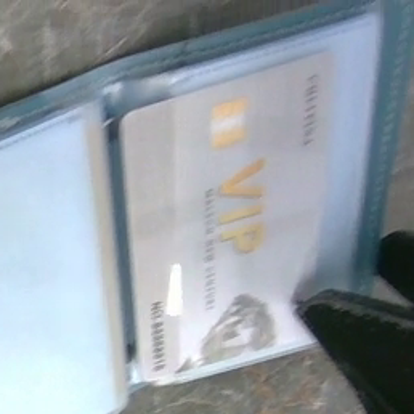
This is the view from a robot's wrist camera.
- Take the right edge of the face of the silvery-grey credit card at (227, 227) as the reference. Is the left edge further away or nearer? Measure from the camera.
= Nearer
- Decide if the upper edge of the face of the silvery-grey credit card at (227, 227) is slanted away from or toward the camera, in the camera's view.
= Toward the camera
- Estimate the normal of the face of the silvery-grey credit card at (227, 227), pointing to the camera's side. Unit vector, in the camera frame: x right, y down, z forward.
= x=0.49, y=0.33, z=-0.81
